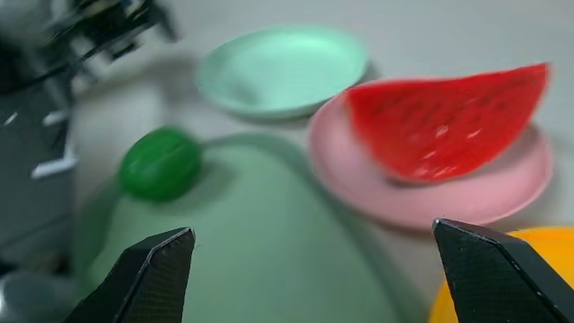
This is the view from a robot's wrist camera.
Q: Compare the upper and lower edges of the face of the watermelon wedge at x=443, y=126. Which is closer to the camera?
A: Upper
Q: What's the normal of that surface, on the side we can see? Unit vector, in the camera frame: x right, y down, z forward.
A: x=0.05, y=0.25, z=-0.97
